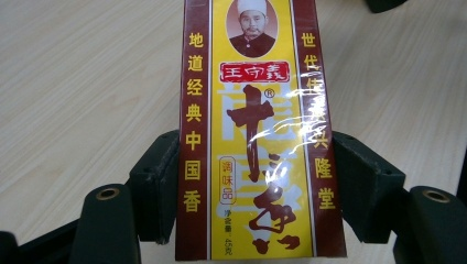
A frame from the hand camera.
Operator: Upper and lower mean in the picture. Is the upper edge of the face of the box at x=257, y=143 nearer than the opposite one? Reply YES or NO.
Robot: NO
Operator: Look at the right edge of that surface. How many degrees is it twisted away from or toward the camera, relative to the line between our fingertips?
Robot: 0°
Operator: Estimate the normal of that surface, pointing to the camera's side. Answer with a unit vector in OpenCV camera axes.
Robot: [0.00, -0.25, -0.97]
